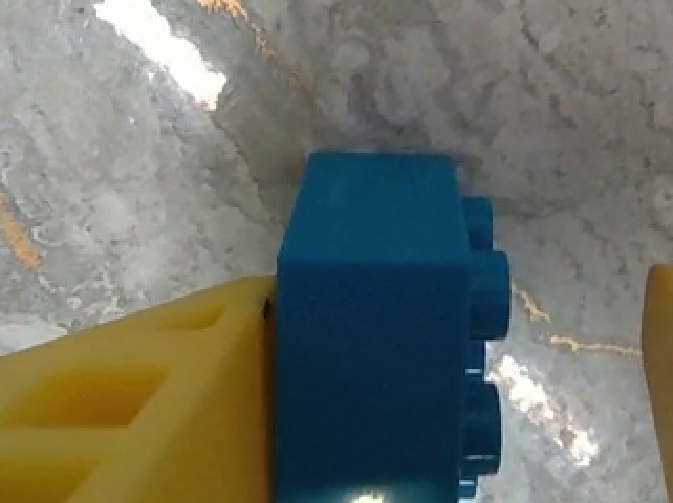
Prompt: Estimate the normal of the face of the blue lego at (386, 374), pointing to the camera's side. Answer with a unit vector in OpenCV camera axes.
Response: x=-0.10, y=0.31, z=-0.95

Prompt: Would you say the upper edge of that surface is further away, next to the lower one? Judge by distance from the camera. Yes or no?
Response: No

